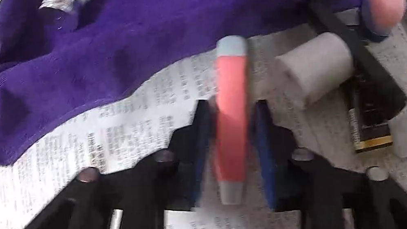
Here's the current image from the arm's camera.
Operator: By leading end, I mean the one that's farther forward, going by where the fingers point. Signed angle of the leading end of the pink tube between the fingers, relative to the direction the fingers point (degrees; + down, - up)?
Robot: -45
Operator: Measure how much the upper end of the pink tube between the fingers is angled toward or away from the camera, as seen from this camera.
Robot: 13° away from the camera
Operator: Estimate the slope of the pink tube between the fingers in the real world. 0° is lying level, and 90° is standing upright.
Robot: 0°
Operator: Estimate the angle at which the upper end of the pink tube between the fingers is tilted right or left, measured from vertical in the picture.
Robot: 0°
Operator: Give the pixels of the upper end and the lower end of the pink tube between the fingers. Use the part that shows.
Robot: 232,36 and 232,205
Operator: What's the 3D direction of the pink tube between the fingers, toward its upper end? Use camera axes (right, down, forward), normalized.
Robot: [0.04, -0.97, 0.22]
